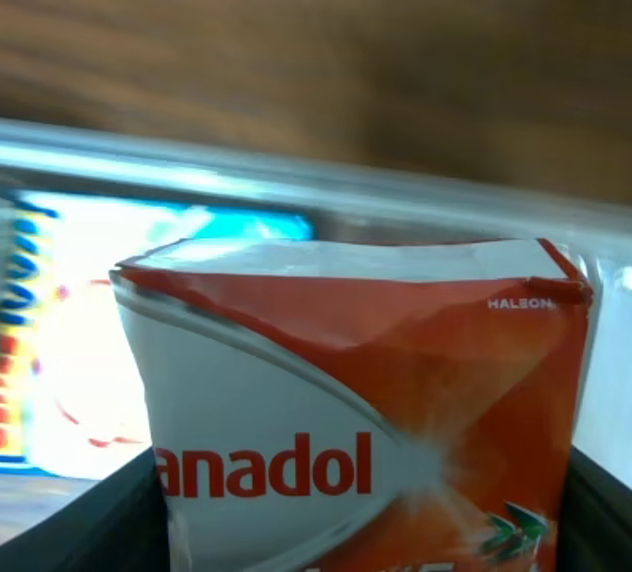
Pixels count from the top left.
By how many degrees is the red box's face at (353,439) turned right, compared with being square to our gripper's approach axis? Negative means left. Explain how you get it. Normal (right, down, forward): (-0.03, 0.12, -0.99)
Fingers: (0.09, -0.42, 0.90)
Result: 4
